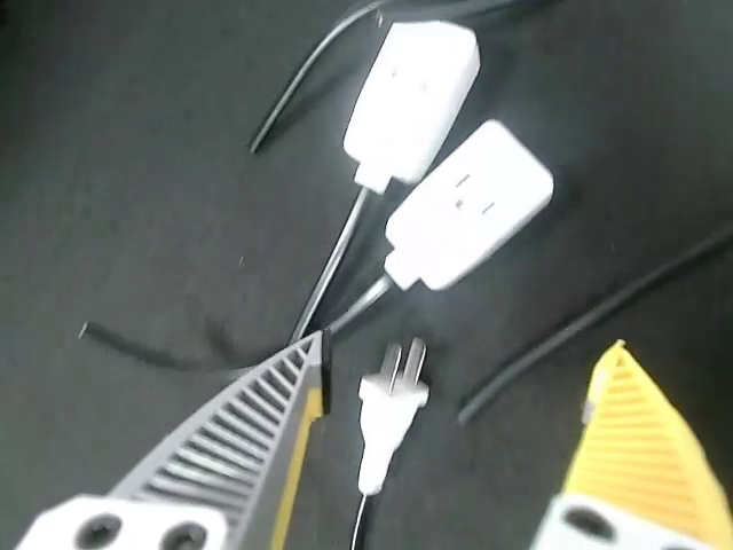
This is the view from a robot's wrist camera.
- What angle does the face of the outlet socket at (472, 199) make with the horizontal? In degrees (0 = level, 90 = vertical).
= 3 degrees
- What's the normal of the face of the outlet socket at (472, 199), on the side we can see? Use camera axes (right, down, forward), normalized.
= (-0.29, 0.02, -0.96)
